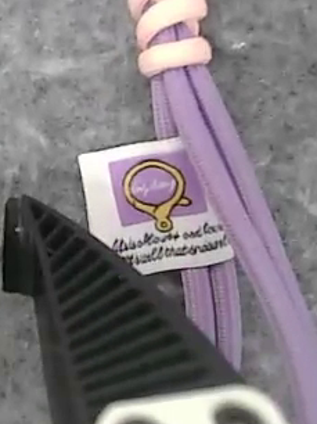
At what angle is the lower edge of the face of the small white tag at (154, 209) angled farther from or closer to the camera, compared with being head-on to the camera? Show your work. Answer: Normal (right, down, forward): x=0.23, y=0.05, z=-0.97
Result: 3 degrees farther from the camera
